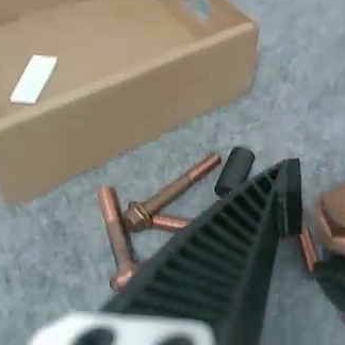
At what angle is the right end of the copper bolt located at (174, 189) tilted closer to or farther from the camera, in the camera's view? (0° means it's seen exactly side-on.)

26 degrees farther

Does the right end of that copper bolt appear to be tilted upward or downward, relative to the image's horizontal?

Up

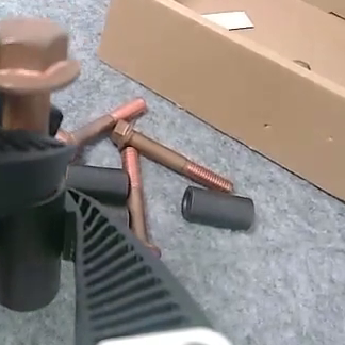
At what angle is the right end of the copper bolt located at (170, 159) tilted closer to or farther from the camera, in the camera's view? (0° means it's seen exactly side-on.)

9 degrees farther

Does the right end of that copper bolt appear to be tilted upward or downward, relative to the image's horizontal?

Down

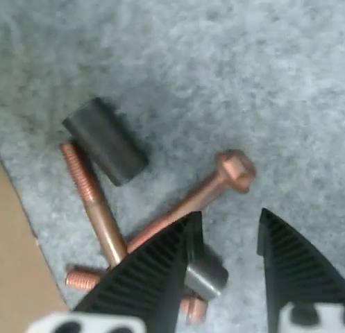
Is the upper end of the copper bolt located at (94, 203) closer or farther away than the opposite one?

Closer

